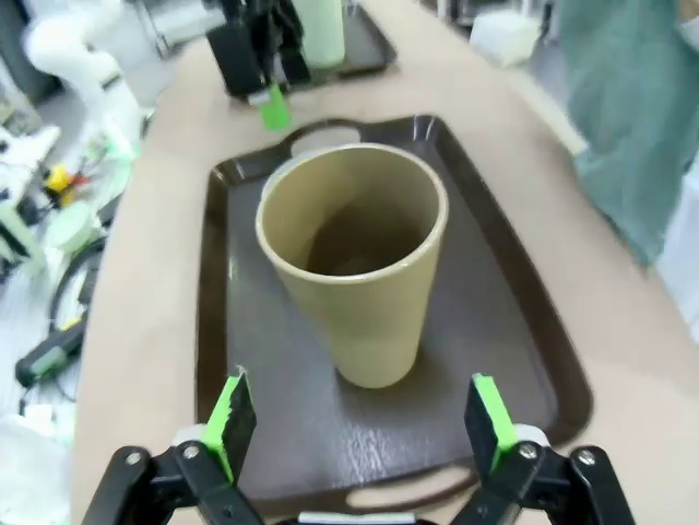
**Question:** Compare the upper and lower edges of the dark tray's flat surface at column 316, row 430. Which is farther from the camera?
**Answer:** Upper.

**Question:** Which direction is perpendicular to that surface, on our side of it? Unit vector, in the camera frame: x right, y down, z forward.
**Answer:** [-0.15, -0.59, -0.79]

